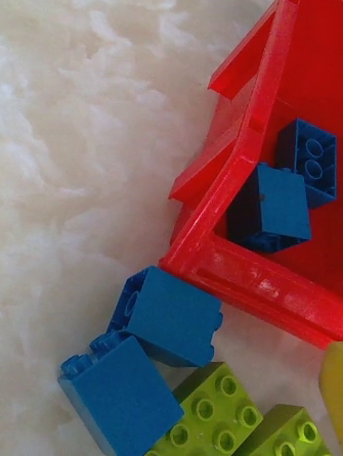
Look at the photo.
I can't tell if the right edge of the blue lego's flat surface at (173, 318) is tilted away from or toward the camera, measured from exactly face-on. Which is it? away
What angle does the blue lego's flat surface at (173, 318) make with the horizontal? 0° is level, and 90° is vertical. 0°
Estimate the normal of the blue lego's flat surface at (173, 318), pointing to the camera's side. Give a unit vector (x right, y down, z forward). [0.43, -0.31, -0.85]
